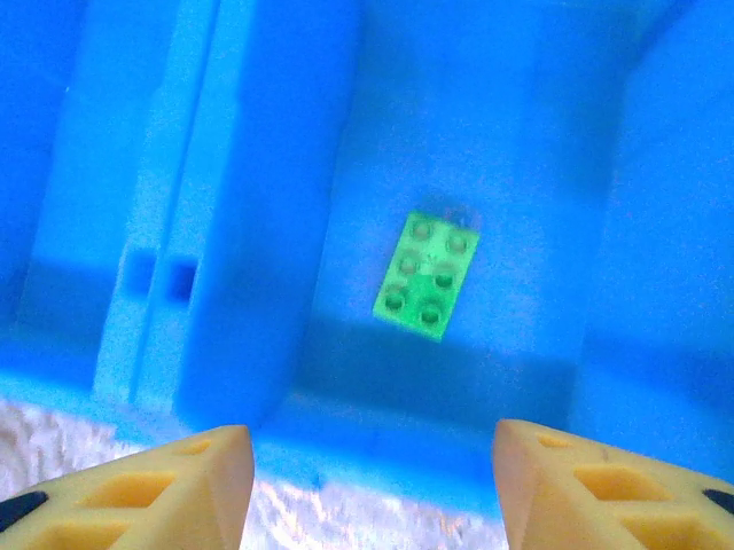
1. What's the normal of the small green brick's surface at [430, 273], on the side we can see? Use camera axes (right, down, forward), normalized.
(-0.14, -0.08, -0.99)
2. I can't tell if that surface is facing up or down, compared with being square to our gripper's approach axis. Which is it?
up
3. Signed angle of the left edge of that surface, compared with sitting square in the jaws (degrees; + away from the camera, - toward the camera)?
8
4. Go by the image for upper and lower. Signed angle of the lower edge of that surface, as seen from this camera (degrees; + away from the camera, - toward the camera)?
-5
